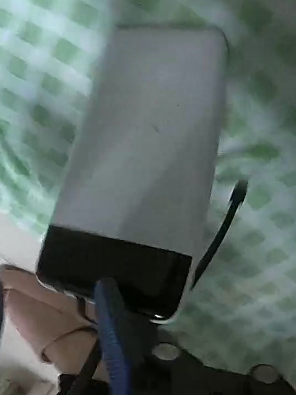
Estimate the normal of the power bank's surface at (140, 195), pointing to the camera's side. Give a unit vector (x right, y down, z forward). (-0.11, -0.16, -0.98)
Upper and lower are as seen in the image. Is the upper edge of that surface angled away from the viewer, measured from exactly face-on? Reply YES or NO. YES
